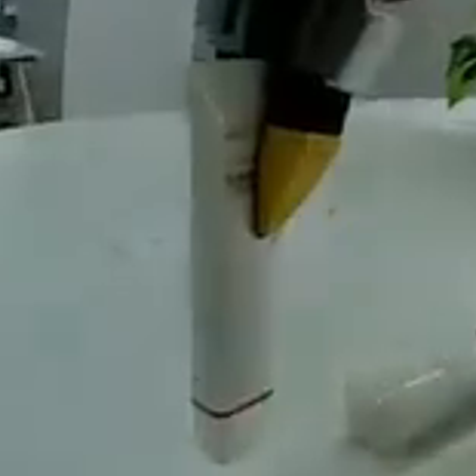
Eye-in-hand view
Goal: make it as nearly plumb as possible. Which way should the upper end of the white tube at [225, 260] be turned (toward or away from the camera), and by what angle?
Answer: turn it 1 degree away from the camera
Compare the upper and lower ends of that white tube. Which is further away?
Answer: lower
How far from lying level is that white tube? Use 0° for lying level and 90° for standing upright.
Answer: 85 degrees
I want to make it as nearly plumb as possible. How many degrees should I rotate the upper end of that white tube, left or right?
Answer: turn it 5 degrees right
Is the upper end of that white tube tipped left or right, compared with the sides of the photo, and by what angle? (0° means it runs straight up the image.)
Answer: 3 degrees left
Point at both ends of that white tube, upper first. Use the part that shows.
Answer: [223, 62] and [242, 458]
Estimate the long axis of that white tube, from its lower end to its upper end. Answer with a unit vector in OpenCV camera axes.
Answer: [-0.03, -0.93, -0.37]
